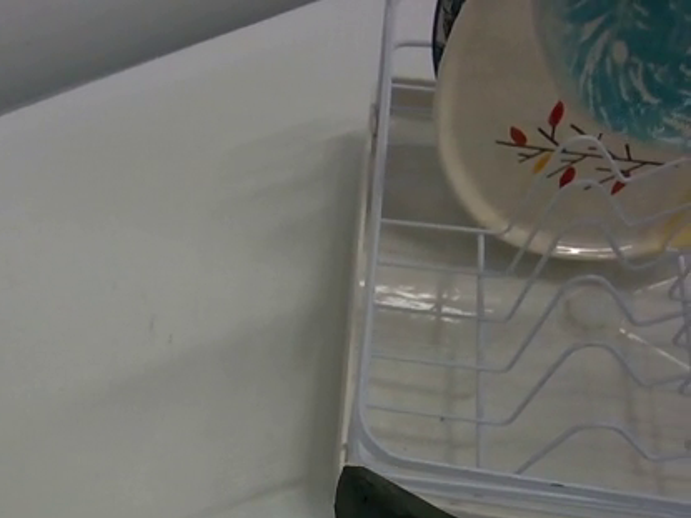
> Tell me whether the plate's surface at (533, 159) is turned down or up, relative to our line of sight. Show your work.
Normal (right, down, forward): [0.05, 0.53, -0.85]
Result: Down
